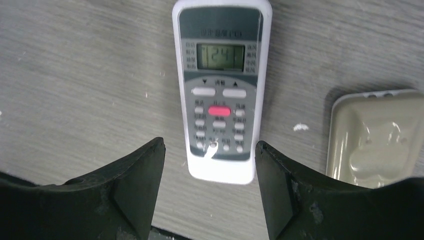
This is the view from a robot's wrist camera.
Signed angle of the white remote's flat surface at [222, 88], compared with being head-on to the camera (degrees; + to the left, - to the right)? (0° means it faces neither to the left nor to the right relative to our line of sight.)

10

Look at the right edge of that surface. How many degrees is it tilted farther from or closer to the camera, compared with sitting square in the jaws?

11 degrees closer

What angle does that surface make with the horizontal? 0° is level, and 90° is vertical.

0 degrees

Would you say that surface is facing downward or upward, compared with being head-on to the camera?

down

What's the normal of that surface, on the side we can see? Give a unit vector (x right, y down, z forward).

[-0.20, 0.50, -0.84]

